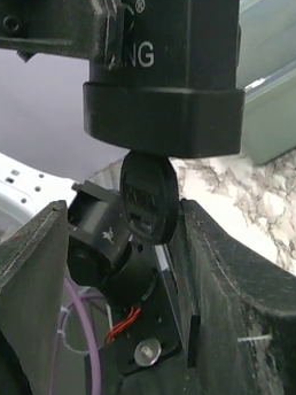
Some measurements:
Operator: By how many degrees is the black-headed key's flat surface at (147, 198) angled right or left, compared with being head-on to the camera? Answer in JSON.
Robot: {"direction": "left", "degrees": 54}
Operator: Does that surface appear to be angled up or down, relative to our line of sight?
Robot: Down.
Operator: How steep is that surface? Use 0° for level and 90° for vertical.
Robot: 60 degrees.
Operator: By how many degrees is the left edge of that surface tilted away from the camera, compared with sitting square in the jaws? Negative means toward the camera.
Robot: 51
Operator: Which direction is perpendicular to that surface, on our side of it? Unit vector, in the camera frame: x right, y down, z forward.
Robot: [-0.77, 0.29, -0.56]
